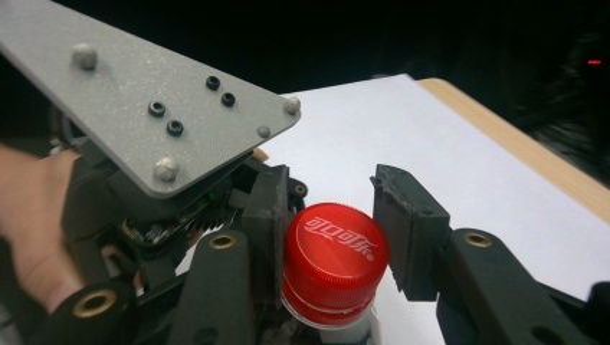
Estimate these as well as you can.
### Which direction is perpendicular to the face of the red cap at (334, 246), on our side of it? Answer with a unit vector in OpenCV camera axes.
x=0.11, y=-0.76, z=-0.64

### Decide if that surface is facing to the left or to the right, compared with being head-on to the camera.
to the right

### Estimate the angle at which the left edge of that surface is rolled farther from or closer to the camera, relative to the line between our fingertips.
closer to the camera by 6 deg

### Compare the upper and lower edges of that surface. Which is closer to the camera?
the lower edge

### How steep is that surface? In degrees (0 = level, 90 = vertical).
5 deg

